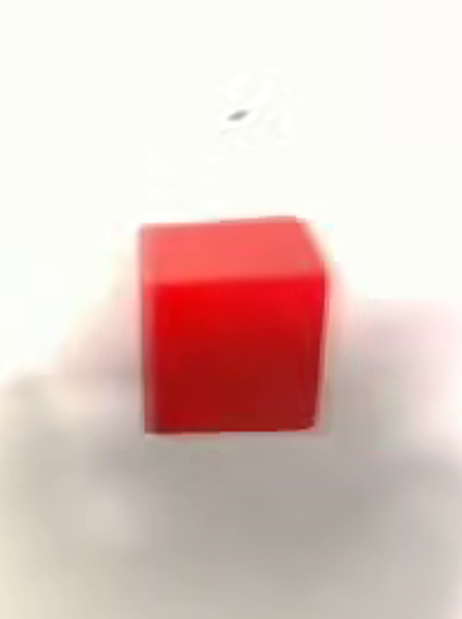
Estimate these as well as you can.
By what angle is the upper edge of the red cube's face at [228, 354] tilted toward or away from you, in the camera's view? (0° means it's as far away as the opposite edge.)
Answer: 26° toward me
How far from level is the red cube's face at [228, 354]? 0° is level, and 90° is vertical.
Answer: 2°
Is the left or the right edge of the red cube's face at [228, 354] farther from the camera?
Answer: The right edge
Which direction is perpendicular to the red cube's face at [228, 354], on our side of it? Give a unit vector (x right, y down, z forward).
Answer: x=0.14, y=0.39, z=-0.91
